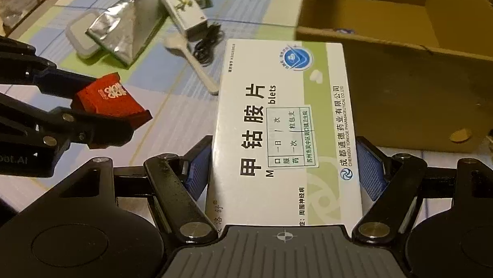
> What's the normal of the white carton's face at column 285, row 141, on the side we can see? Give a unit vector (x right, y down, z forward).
x=-0.07, y=-0.41, z=-0.91
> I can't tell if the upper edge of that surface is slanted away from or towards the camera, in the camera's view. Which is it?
away
